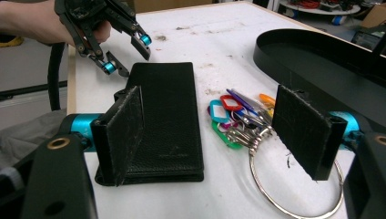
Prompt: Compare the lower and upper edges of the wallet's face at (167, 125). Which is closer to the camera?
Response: lower

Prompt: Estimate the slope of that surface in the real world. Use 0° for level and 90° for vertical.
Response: 1°

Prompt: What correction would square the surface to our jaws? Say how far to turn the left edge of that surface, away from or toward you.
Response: turn it toward me by 1°

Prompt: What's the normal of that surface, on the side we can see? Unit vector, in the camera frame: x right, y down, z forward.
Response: [0.00, -0.74, -0.67]

